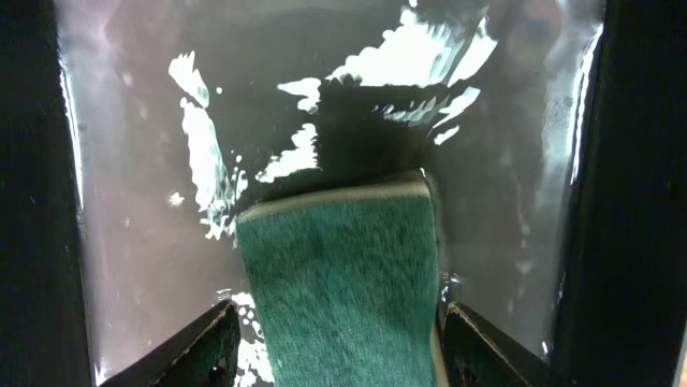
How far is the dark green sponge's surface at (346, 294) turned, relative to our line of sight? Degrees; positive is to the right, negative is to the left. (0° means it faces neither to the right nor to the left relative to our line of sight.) -4
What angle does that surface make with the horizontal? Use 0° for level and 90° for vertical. 2 deg
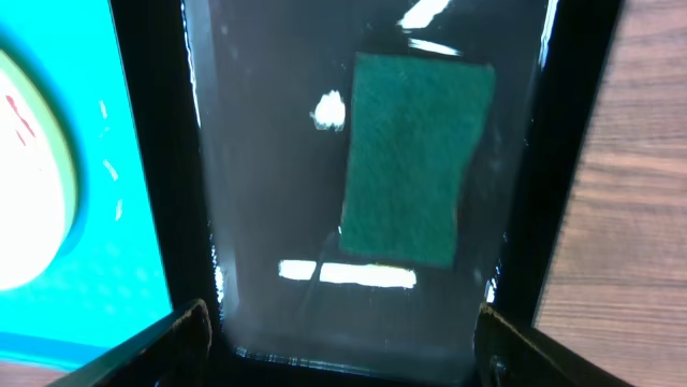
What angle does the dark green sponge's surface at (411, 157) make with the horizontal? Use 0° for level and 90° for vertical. 0 deg
